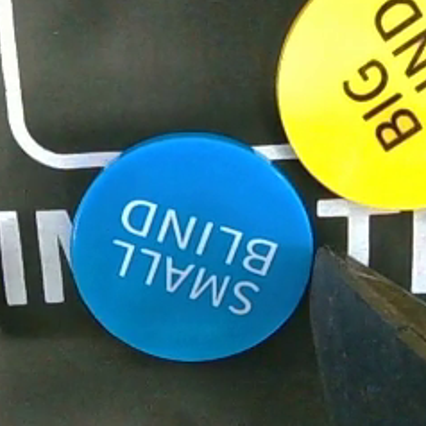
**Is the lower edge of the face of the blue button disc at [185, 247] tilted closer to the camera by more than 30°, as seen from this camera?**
no

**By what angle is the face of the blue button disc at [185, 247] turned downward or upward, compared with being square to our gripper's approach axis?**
up by 34°

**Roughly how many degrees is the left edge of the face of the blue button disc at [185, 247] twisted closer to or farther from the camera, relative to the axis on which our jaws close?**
farther by 3°

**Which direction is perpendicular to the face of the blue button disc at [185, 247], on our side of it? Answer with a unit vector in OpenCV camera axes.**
x=0.03, y=0.32, z=-0.95

